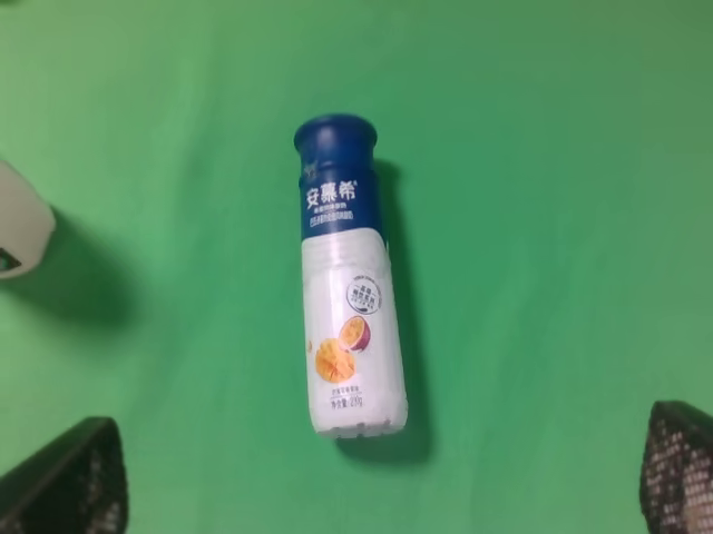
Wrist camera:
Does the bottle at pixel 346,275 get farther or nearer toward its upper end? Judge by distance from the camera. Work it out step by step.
Ends: upper 332,115; lower 361,436
Axis, lower to upper (right, down, forward): (-0.09, -0.94, 0.33)
Result: farther
